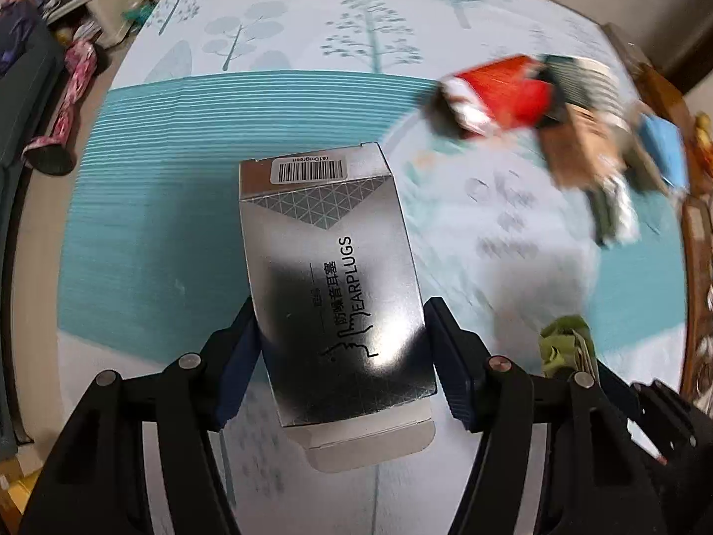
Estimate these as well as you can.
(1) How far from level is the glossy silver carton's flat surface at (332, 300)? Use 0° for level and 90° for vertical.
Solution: 3°
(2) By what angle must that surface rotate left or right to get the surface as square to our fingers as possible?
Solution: Turn it left by 2°
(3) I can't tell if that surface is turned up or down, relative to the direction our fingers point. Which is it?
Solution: Up
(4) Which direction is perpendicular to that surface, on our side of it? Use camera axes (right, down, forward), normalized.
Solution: [0.09, -0.08, -0.99]
